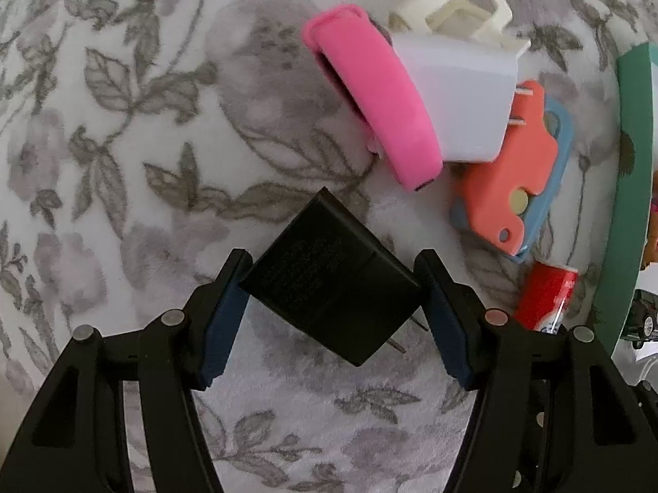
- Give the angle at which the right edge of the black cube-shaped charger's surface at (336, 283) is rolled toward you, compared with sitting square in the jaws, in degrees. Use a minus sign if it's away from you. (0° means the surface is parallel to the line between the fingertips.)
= -3
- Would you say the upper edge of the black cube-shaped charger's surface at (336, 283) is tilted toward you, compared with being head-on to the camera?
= yes
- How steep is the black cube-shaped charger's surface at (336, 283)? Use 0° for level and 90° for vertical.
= 10 degrees
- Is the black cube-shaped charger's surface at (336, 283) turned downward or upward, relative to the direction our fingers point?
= upward
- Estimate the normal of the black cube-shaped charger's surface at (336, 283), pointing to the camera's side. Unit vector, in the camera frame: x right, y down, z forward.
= [0.05, 0.29, -0.96]
